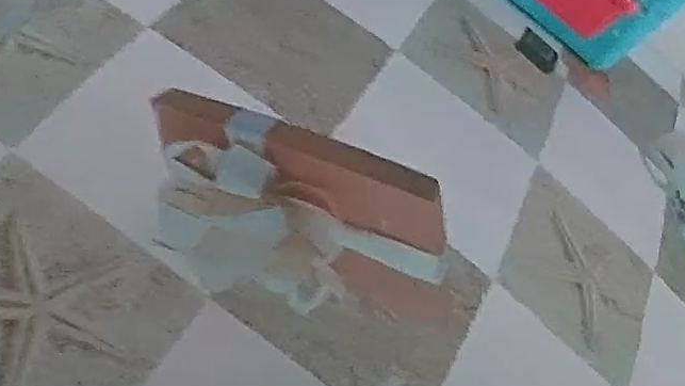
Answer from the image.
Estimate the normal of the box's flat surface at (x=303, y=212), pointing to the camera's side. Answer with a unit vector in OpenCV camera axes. x=0.40, y=-0.48, z=-0.78
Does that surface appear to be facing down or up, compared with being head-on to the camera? Up
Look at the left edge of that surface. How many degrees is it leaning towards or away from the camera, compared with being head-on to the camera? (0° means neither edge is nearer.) 23° towards
